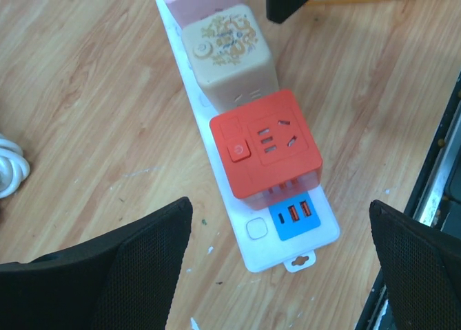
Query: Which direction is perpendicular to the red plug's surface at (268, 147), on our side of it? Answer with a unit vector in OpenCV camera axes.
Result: (-0.24, -0.26, -0.93)
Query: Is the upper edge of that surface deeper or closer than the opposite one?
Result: deeper
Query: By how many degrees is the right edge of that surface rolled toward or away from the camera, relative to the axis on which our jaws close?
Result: toward by 5 degrees
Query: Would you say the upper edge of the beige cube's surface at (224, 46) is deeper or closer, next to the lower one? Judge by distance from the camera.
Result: deeper
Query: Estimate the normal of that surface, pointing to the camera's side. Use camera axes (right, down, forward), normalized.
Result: (-0.25, -0.24, -0.94)
